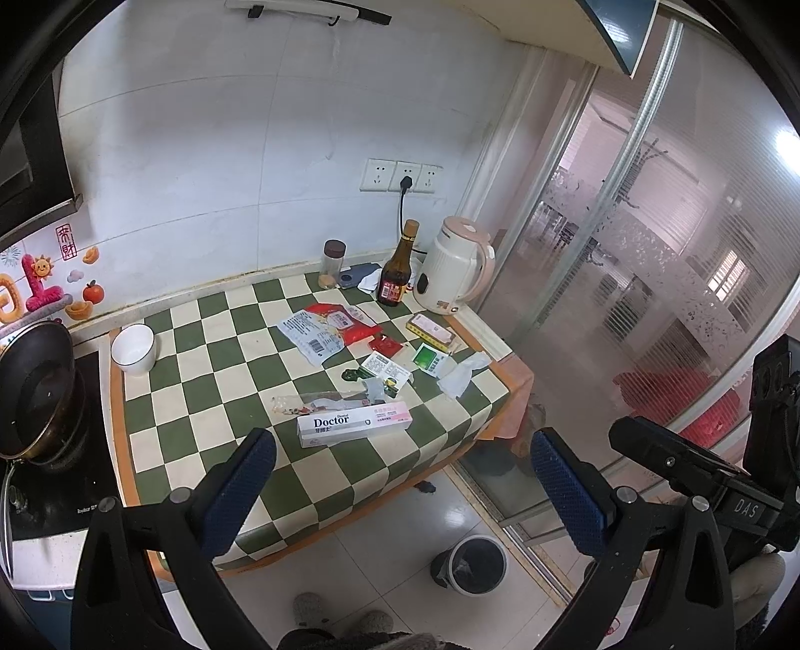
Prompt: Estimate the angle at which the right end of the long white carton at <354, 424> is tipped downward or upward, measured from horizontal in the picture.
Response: upward by 11 degrees

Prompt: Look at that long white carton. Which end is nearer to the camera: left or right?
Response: the left end

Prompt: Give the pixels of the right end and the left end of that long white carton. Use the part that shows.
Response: <410, 412> and <298, 434>

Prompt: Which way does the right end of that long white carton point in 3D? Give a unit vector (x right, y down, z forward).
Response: (0.89, -0.07, 0.44)

